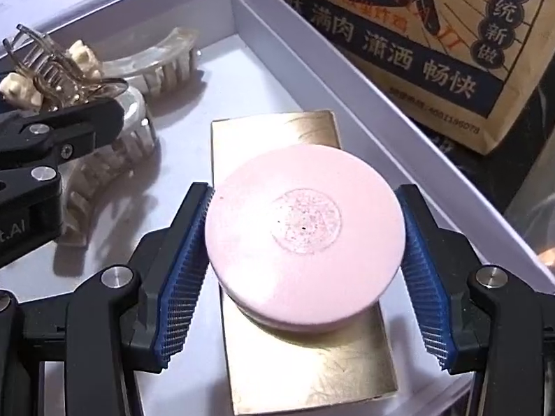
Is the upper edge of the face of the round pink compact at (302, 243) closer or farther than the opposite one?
Farther

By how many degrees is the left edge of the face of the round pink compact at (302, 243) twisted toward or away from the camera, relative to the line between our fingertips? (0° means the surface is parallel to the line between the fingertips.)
Away by 2°

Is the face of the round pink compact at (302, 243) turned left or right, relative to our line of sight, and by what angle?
Left by 2°

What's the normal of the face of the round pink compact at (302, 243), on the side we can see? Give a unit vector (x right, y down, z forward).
[-0.08, -0.39, -0.92]

